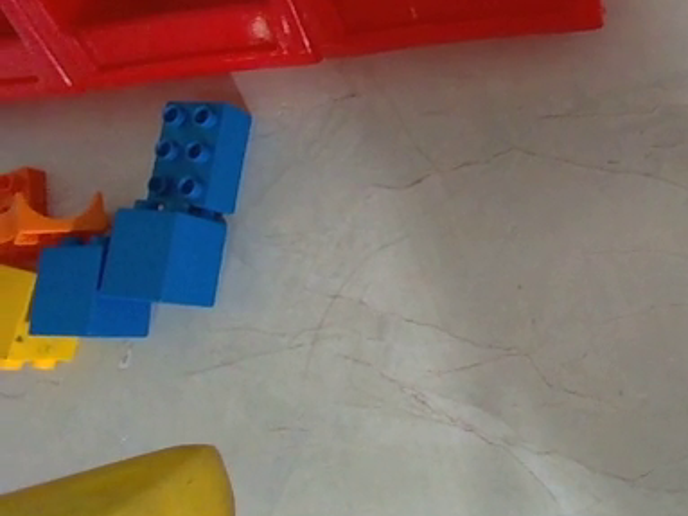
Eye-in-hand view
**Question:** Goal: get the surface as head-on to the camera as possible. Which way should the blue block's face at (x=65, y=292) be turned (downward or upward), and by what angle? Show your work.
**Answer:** Normal (right, down, forward): x=-0.48, y=-0.13, z=-0.87
Result: Turn it downward by 9 degrees.

